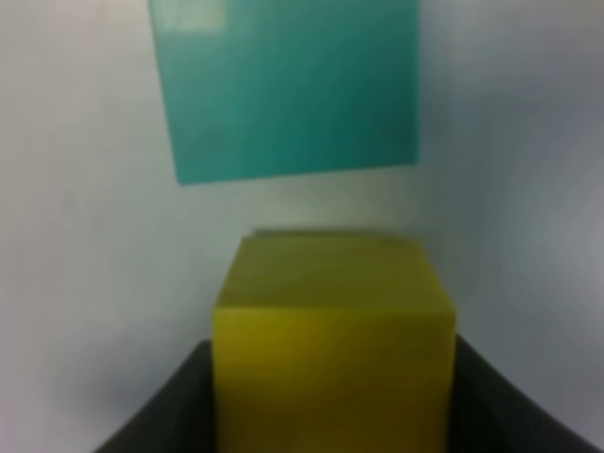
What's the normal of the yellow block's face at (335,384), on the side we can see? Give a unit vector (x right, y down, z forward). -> [-0.01, 0.25, -0.97]
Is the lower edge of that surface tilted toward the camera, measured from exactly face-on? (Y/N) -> N
